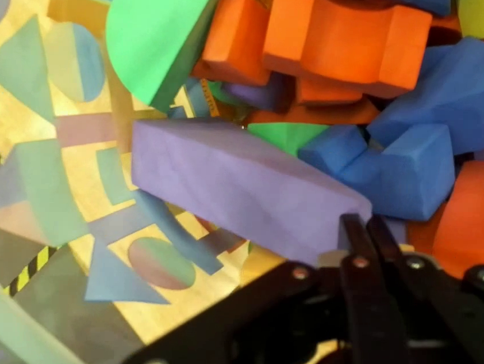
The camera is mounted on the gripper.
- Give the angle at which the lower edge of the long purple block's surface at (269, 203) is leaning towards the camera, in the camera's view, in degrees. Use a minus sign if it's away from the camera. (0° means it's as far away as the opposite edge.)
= -9
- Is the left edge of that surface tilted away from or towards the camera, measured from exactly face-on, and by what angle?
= Away by 22 deg.
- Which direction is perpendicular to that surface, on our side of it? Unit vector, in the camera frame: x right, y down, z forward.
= [-0.43, 0.10, -0.90]
